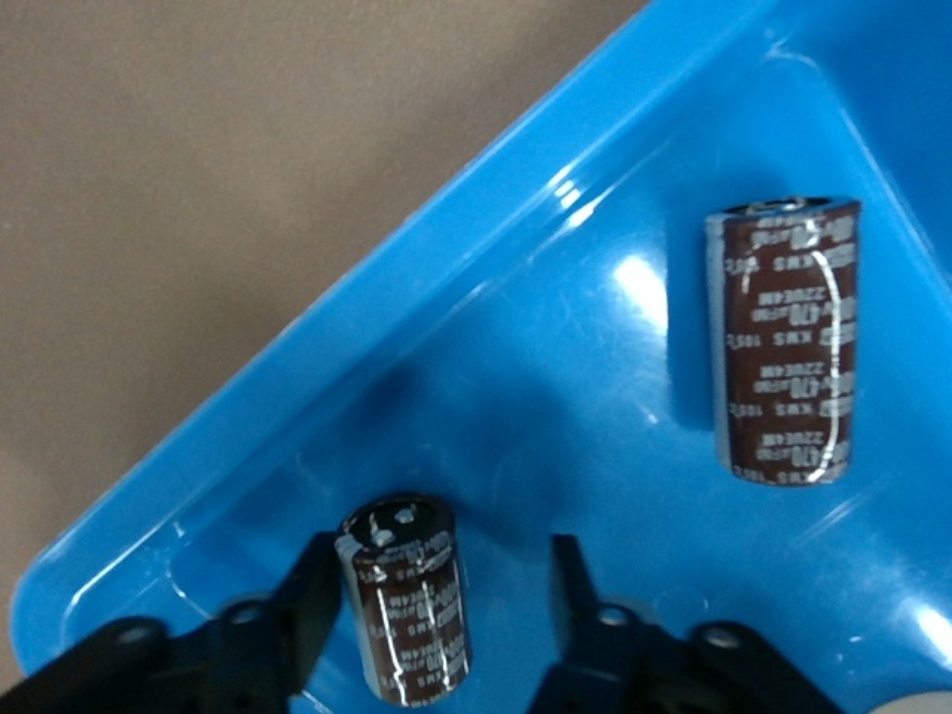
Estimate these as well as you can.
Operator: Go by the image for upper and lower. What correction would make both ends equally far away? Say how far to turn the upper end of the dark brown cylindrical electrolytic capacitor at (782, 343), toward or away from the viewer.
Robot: turn it 21 degrees away from the viewer
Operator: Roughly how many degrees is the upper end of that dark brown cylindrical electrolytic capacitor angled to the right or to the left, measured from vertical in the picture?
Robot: 0 degrees
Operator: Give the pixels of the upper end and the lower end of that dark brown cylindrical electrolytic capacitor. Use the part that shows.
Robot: (780, 199) and (782, 484)
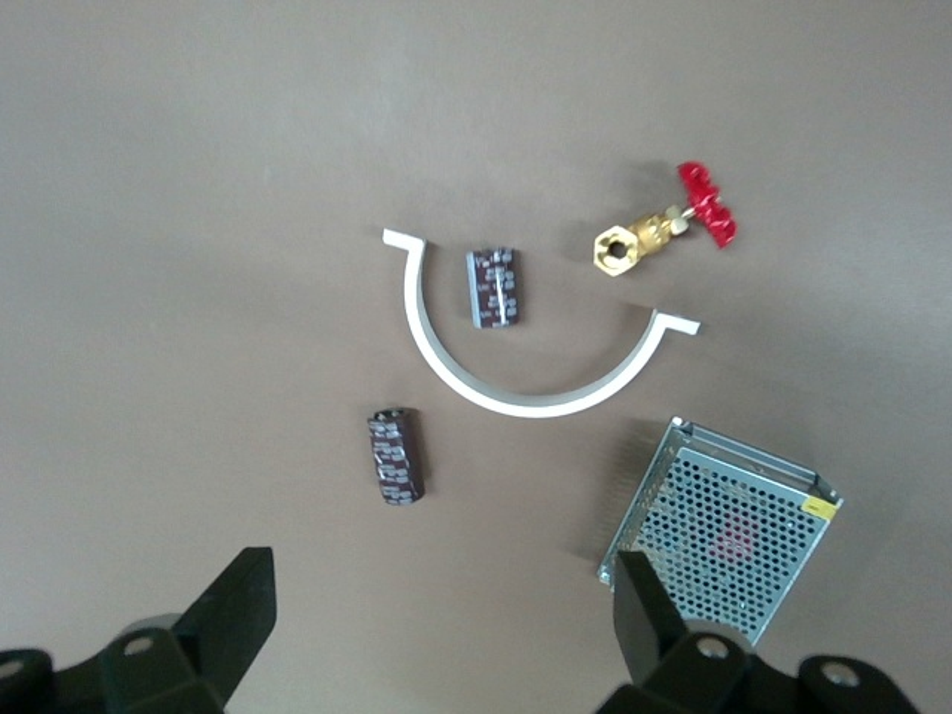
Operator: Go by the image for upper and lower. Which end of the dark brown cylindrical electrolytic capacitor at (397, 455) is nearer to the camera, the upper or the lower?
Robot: upper
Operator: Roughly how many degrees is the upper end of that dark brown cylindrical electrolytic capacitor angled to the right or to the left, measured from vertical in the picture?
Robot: 10 degrees left
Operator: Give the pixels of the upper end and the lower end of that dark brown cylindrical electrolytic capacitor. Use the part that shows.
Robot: (388, 408) and (405, 504)
